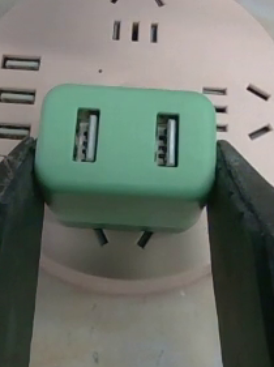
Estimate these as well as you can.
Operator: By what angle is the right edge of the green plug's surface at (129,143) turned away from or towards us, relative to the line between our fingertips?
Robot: 0 degrees
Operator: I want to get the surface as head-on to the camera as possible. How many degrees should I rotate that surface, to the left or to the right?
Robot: turn it to the left by 1 degree
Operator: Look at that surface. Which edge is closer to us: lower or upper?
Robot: the lower edge
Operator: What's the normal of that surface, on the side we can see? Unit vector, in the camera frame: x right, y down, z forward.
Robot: (0.02, -0.22, -0.97)
